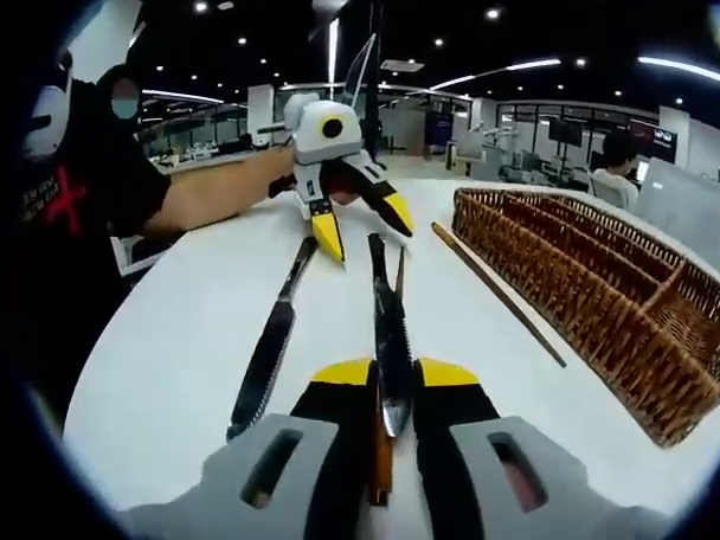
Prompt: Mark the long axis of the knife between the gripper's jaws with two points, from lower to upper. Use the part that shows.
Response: (405, 435) and (376, 233)

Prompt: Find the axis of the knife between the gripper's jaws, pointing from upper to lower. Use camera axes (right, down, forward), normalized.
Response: x=-0.01, y=0.51, z=-0.86

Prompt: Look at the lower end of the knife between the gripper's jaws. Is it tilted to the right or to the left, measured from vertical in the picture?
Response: To the right.

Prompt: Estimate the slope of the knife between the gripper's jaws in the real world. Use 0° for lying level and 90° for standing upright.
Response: 1°.

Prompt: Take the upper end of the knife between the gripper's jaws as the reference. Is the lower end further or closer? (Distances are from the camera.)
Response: Closer.

